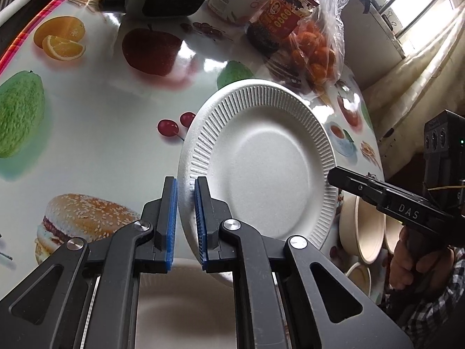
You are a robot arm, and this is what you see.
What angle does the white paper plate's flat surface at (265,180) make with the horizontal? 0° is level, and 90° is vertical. 8°.
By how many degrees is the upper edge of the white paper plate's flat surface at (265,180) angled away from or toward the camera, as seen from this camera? 7° away from the camera.
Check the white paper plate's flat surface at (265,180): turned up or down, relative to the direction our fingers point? Up.
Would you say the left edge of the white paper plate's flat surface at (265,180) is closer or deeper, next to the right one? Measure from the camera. Closer.
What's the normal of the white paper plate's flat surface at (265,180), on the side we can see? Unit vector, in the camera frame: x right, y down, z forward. (0.51, -0.11, -0.85)
